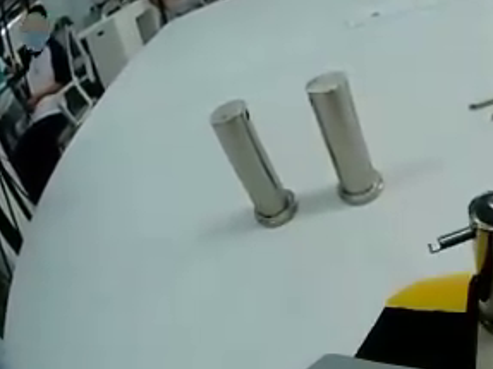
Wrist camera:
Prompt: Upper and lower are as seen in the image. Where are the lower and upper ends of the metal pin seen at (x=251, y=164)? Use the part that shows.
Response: (x=284, y=222) and (x=221, y=104)

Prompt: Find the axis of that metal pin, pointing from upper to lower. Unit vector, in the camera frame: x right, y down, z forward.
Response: (0.45, 0.71, 0.55)

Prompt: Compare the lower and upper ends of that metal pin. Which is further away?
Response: The lower end

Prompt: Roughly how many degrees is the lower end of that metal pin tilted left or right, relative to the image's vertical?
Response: 28 degrees right

